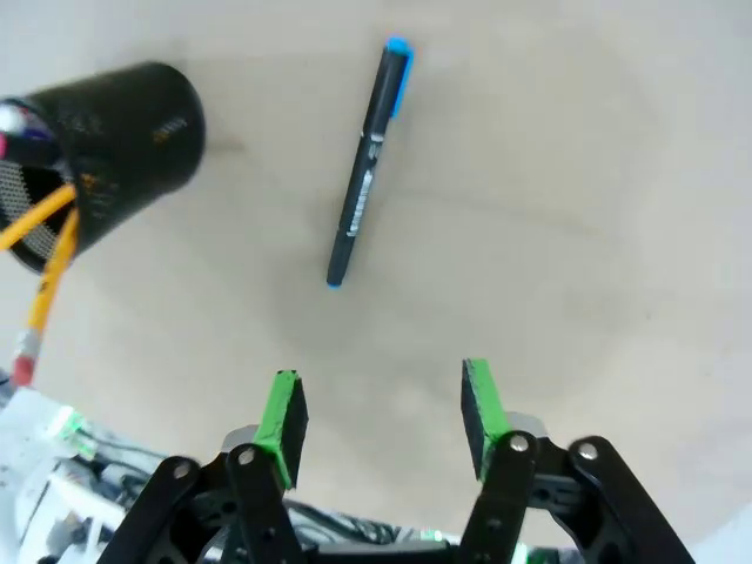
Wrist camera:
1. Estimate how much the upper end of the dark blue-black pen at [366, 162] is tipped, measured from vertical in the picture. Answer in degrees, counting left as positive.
-16
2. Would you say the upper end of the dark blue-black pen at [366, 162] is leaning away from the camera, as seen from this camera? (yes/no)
No.
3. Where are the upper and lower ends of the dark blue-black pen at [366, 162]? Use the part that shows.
[403, 39] and [331, 287]
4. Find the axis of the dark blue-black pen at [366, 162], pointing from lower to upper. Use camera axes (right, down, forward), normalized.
(0.27, -0.81, -0.52)
